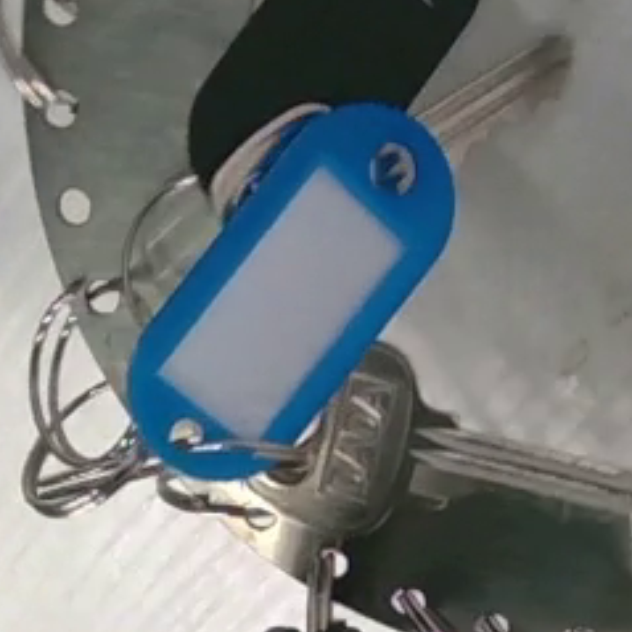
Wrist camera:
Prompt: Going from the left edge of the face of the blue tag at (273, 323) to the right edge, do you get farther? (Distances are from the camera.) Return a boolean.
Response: true

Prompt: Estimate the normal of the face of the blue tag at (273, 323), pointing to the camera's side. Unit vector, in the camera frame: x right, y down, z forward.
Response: (0.23, 0.14, -0.96)

